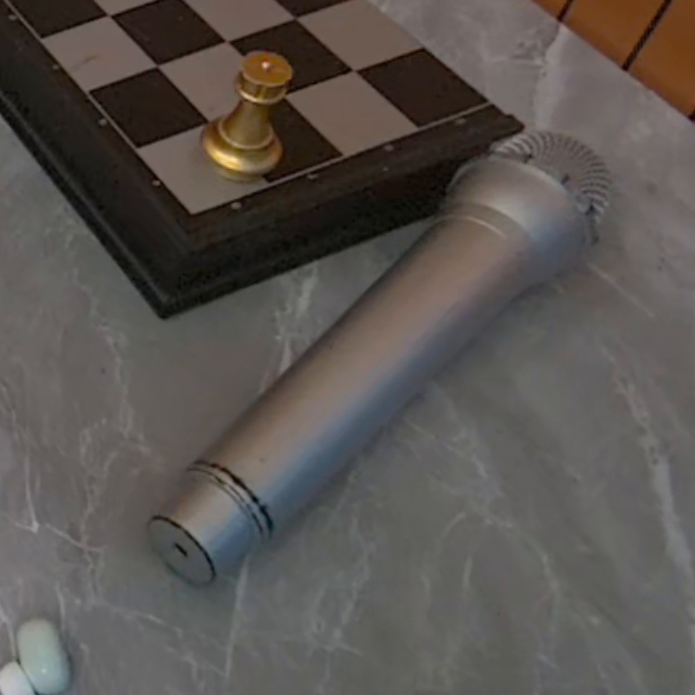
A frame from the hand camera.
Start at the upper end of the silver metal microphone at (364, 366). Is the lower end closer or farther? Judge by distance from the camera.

closer

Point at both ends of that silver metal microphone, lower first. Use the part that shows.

(170, 566) and (582, 142)

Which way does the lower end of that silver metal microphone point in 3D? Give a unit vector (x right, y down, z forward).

(-0.54, 0.58, -0.61)

